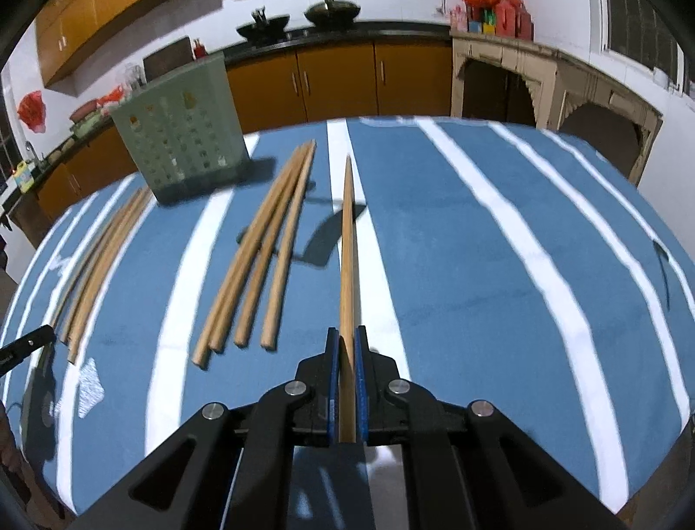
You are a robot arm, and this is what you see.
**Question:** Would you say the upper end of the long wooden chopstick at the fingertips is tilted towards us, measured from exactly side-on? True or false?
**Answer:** False.

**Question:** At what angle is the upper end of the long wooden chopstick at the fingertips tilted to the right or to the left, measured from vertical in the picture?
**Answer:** 0 degrees.

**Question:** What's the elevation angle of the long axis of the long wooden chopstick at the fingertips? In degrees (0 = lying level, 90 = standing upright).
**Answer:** 3 degrees.

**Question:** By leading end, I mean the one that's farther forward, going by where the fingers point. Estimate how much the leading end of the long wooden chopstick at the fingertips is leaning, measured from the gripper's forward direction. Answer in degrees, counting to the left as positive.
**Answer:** 0

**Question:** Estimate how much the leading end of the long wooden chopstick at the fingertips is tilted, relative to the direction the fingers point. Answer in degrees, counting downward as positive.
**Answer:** -32

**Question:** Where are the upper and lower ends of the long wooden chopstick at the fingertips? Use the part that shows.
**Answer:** x=347, y=156 and x=347, y=442

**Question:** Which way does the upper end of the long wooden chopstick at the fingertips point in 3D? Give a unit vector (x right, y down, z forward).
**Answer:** x=0.00, y=-0.72, z=0.69

